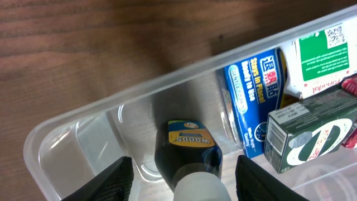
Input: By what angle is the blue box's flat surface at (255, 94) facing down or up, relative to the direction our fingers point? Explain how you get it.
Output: Normal (right, down, forward): x=0.10, y=0.25, z=-0.96
Fingers: x=0.01, y=-0.44, z=0.90
Result: 12 degrees up
